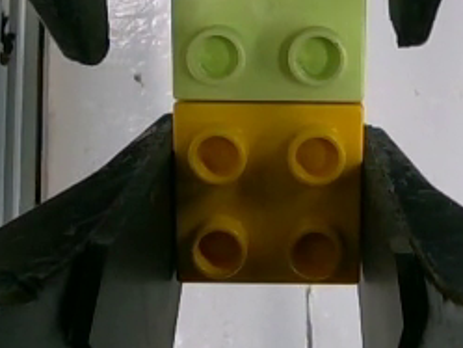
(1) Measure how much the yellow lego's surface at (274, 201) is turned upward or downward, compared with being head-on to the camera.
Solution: down by 18 degrees
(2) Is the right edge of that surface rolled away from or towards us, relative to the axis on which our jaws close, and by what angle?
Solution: 0 degrees
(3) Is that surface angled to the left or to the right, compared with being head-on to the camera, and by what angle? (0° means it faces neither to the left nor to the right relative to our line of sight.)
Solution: left by 3 degrees
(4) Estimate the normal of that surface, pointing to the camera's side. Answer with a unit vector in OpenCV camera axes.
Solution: (-0.11, 0.28, -0.95)
